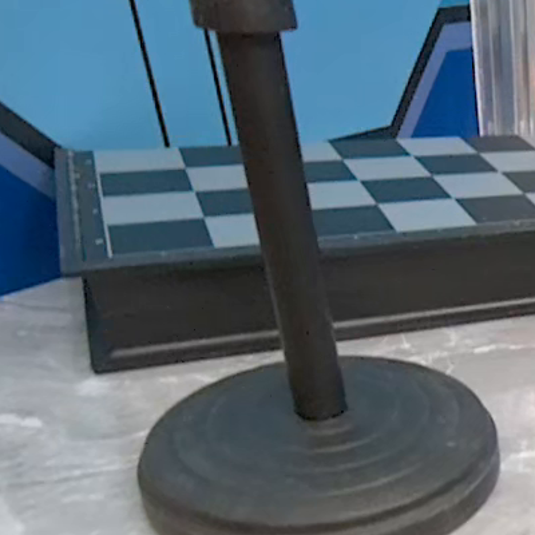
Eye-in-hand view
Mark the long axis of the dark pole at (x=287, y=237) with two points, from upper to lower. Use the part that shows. (x=244, y=32) and (x=325, y=419)
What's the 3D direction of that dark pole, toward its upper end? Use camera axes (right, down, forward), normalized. x=-0.15, y=-0.94, z=-0.30
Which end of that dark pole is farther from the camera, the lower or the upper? Lower
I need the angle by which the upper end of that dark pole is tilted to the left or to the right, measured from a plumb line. Left by 1 degree
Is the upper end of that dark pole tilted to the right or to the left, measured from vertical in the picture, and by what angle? Left by 12 degrees
